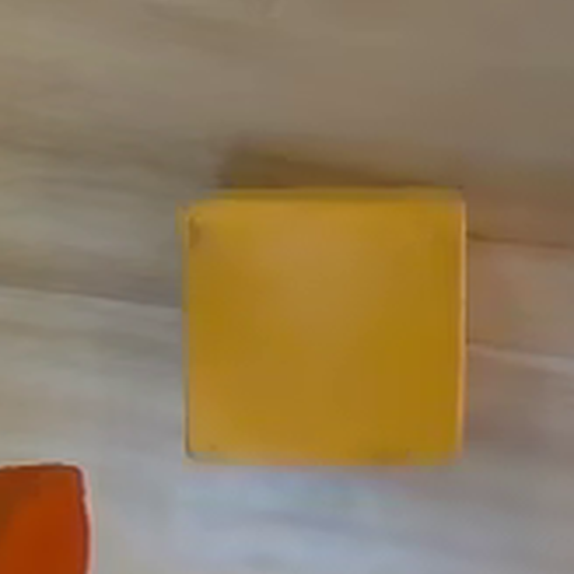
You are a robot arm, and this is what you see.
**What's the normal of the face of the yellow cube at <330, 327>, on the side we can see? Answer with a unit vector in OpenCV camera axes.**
[-0.09, 0.14, -0.99]

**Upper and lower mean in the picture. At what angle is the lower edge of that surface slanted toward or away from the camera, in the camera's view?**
10 degrees away from the camera

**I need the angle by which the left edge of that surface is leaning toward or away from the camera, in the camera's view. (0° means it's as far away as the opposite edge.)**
3 degrees away from the camera

